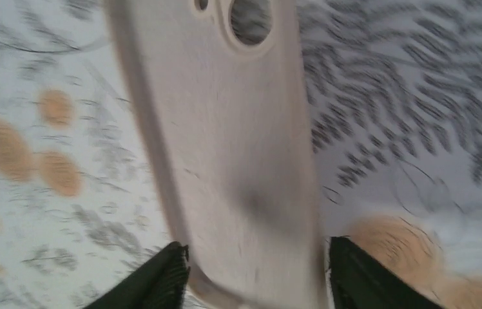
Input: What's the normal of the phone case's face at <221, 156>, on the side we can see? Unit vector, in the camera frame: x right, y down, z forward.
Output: x=-0.35, y=0.32, z=-0.88
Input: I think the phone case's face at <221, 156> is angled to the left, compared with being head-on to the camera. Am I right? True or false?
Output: True.
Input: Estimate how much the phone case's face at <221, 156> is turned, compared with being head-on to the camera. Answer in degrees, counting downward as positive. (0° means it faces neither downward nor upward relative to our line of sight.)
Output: 21
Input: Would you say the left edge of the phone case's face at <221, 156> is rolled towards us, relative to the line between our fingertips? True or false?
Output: False.
